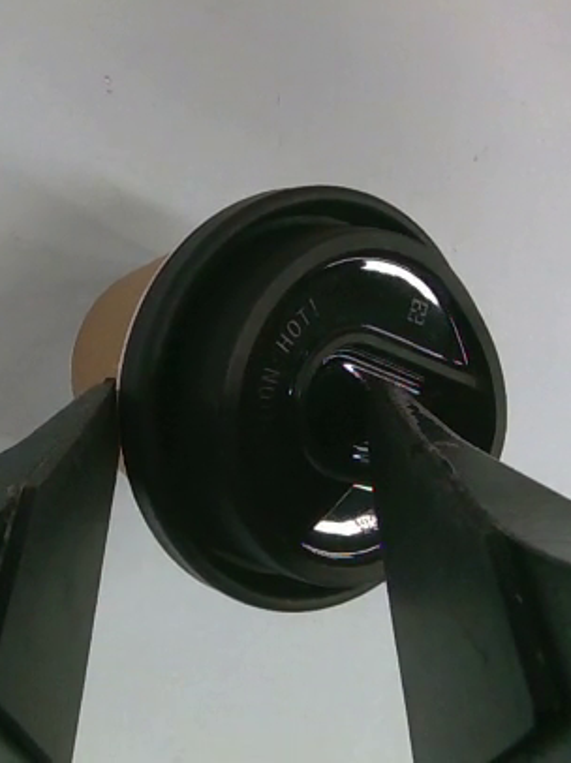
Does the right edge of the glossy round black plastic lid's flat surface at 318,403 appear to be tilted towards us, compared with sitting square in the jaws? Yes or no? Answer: No
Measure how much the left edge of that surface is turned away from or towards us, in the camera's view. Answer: 40° towards
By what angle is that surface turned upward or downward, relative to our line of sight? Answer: 6° down
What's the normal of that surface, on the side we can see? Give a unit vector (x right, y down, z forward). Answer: [0.60, 0.06, -0.80]
